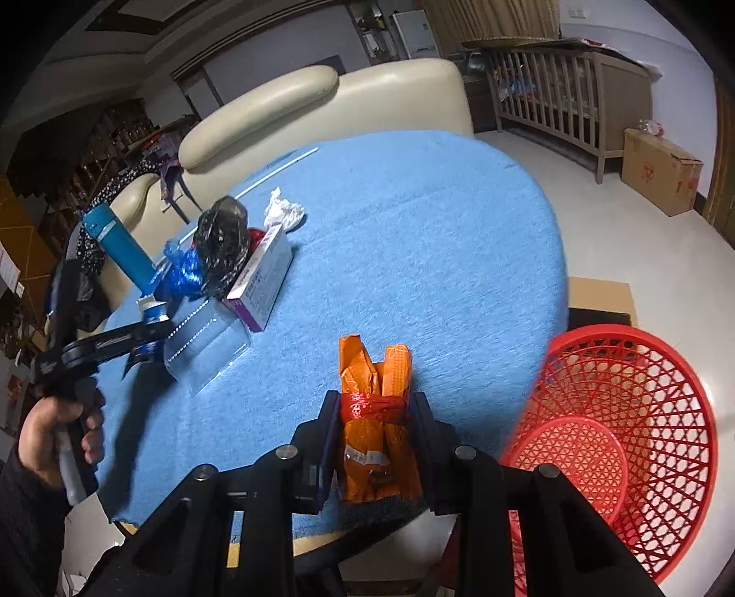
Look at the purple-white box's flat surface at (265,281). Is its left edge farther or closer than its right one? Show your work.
Normal (right, down, forward): (0.97, -0.06, -0.23)
Result: Closer.

